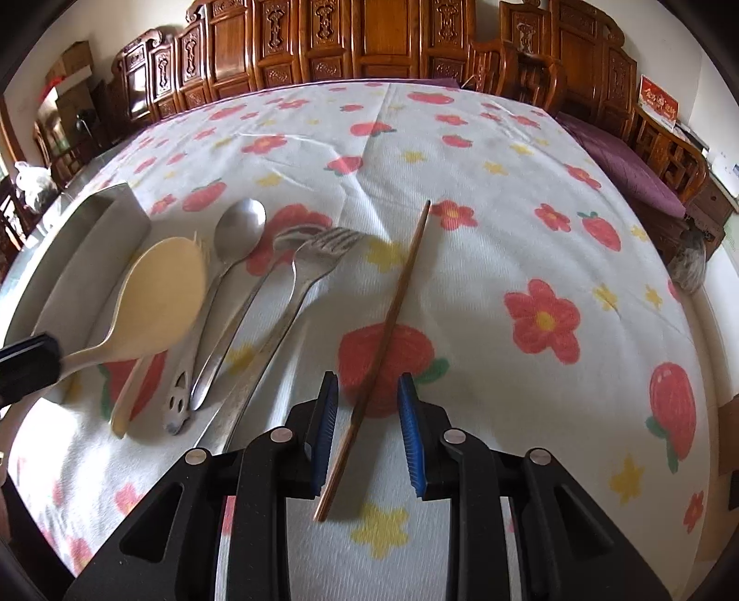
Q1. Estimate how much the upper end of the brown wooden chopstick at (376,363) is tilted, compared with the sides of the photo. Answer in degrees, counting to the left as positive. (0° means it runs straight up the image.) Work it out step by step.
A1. Ends: upper (429,200); lower (317,521)
Result: -19

